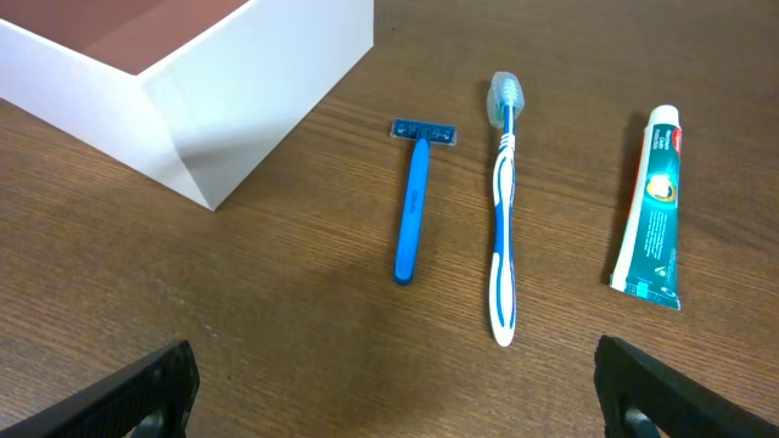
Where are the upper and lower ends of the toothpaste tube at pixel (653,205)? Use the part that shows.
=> (667,105) and (640,302)
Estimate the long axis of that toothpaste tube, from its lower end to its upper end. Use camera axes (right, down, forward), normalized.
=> (0.40, -0.82, 0.42)
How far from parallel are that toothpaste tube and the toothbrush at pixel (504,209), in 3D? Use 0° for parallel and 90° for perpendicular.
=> 14 degrees
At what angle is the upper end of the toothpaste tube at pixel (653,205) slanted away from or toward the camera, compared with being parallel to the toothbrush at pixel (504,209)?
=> away by 5 degrees
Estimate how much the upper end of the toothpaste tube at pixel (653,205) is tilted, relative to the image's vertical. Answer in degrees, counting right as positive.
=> 8
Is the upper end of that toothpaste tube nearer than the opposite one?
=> no
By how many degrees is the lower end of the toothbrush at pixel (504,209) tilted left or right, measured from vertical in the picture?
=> left by 1 degree
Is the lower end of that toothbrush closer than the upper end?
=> yes
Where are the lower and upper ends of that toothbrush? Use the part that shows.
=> (501,345) and (506,71)
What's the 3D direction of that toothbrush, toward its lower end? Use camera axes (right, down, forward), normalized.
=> (-0.16, 0.86, -0.49)
